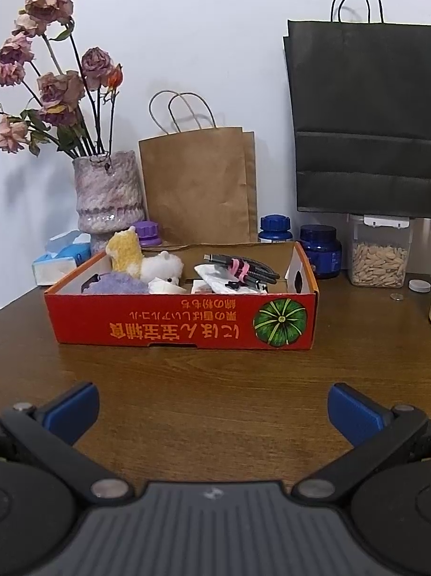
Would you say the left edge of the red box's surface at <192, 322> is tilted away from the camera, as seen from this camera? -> yes
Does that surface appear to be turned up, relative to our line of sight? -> no
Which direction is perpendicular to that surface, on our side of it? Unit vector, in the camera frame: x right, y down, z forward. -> (-0.12, 0.41, -0.90)
